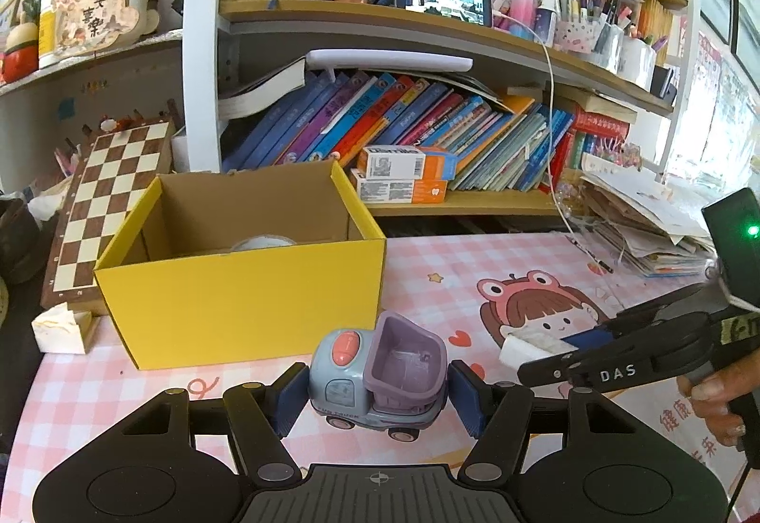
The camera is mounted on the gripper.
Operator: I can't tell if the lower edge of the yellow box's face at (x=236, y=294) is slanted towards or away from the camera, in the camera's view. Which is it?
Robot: Away.
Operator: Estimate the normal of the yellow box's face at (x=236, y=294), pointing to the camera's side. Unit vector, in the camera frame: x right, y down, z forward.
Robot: x=0.29, y=0.54, z=-0.79
